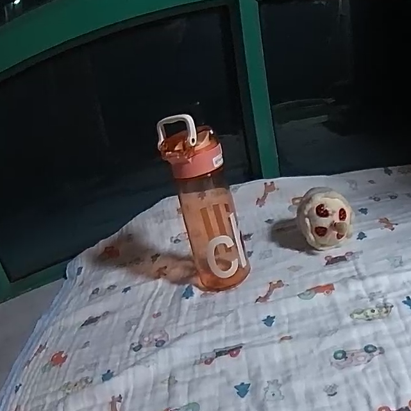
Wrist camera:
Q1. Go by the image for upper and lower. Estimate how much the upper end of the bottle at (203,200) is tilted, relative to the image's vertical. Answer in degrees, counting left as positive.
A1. 15

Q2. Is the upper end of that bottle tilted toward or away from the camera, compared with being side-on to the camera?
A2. Toward the camera

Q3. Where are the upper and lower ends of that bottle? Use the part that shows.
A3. (182,112) and (229,288)

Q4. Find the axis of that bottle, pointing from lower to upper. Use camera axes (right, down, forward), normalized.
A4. x=-0.27, y=-0.92, z=-0.30

